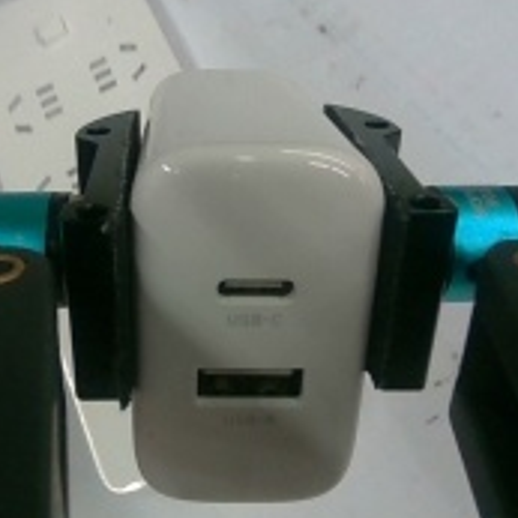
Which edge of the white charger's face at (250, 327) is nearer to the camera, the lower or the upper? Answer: upper
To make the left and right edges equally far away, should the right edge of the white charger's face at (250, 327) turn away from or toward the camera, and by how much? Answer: turn it toward the camera by 5°
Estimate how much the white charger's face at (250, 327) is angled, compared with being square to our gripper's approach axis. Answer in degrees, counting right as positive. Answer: -2
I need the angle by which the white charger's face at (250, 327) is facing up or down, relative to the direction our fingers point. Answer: down by 3°
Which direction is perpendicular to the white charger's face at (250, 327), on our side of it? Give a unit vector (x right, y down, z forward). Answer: x=0.09, y=0.43, z=-0.90
